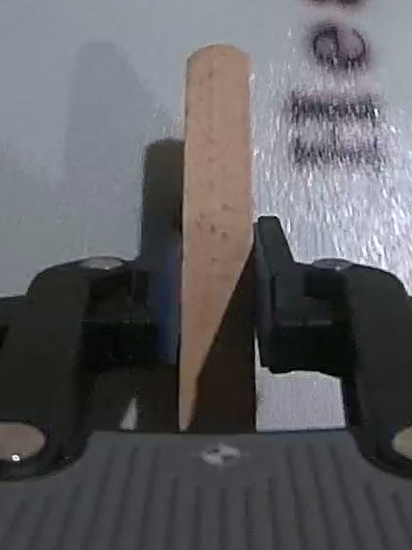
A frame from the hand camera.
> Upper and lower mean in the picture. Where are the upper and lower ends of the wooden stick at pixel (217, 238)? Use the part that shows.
(213, 45) and (221, 430)
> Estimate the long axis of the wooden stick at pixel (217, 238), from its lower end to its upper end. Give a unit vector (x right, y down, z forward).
x=-0.01, y=-0.97, z=0.24
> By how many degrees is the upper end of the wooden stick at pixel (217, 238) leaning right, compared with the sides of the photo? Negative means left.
-1
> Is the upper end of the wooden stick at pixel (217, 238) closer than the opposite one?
Nope
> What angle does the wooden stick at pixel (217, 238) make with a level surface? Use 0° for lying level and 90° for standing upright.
6°
